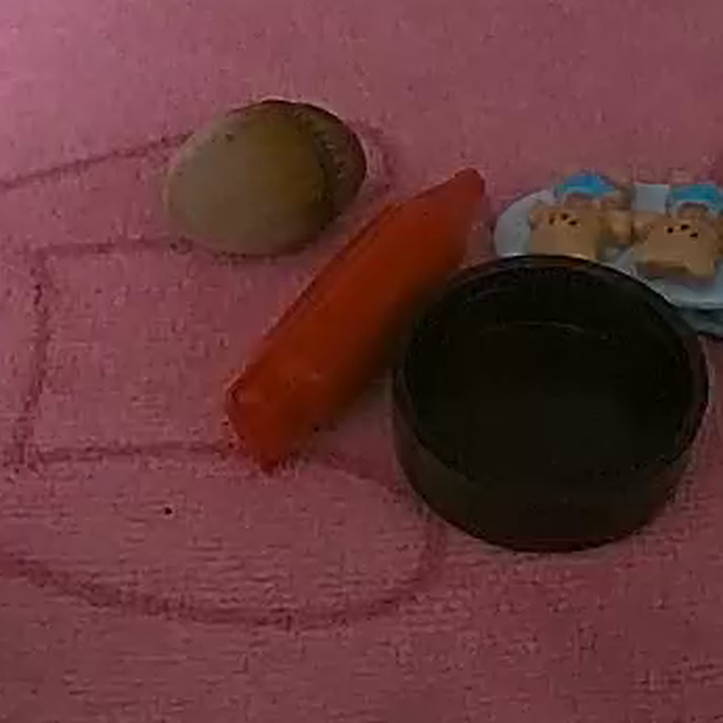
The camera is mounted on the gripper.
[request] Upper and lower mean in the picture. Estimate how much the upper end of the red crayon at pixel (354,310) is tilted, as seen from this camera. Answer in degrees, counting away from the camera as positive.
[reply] 31
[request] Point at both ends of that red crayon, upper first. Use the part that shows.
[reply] (474,169) and (234,452)
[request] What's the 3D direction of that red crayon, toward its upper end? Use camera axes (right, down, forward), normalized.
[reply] x=0.55, y=-0.67, z=0.49
